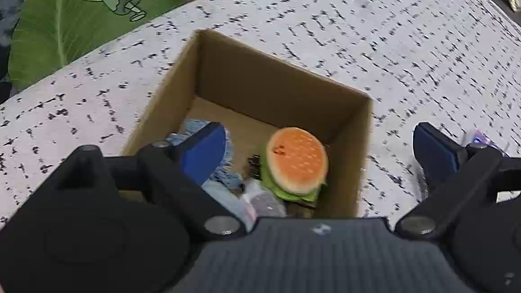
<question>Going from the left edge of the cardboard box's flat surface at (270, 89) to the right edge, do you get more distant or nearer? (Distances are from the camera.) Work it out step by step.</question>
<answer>Normal (right, down, forward): (-0.30, 0.82, -0.49)
Result: nearer</answer>
